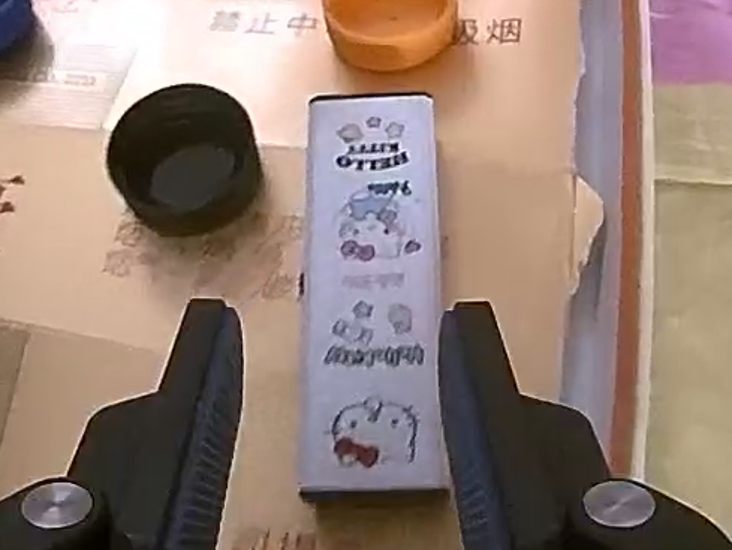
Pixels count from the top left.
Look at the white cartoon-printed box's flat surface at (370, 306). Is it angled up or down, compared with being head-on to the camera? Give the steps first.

Normal (right, down, forward): [-0.11, -0.38, -0.92]
Result: Up

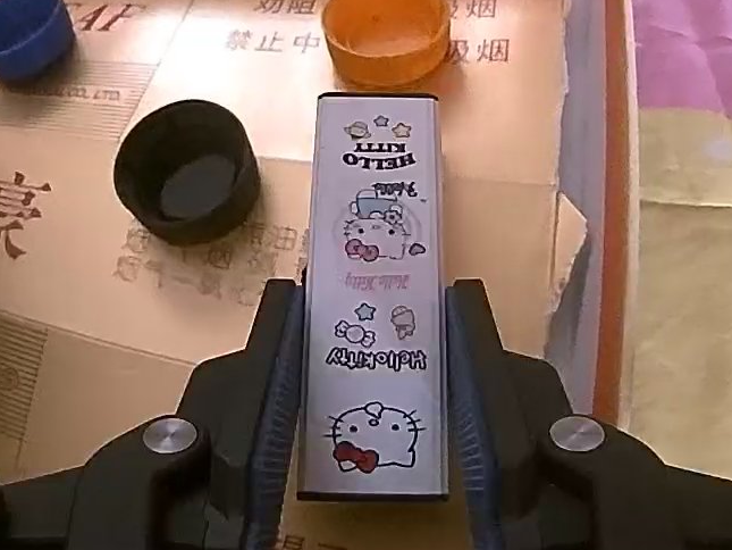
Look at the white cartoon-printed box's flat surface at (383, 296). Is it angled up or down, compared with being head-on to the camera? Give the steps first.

Normal (right, down, forward): [-0.02, -0.33, -0.94]
Result: Up

